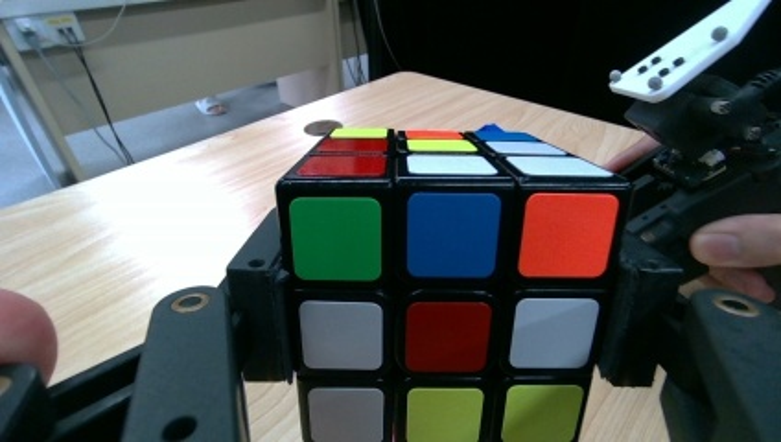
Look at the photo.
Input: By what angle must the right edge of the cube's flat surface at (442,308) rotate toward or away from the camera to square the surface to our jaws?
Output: Turn it 1° away from the camera
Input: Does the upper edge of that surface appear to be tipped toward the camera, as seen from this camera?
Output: Yes
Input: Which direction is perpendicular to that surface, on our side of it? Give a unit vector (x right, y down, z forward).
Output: (-0.02, 0.30, -0.95)
